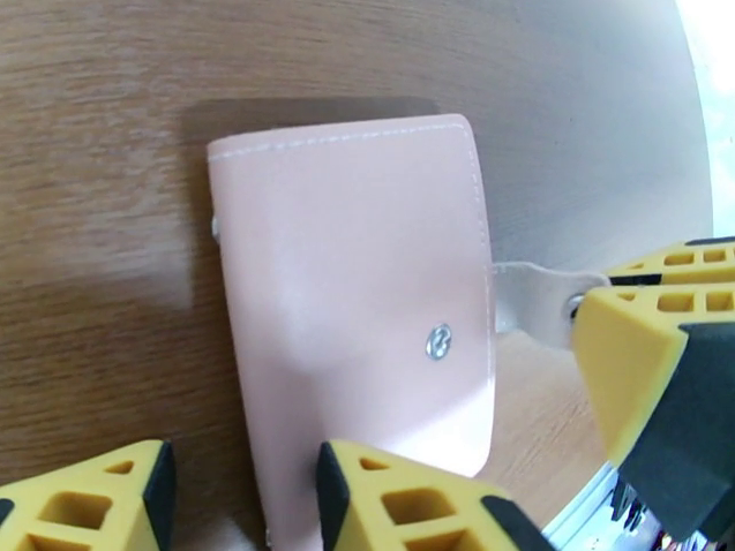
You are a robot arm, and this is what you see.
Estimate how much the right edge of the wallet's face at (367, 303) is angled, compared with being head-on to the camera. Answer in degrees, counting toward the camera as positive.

-35

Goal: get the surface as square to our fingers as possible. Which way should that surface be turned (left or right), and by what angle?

turn it left by 23 degrees

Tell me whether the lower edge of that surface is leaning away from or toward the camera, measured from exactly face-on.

away

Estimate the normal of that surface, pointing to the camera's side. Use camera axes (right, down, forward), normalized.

x=0.57, y=0.09, z=-0.82

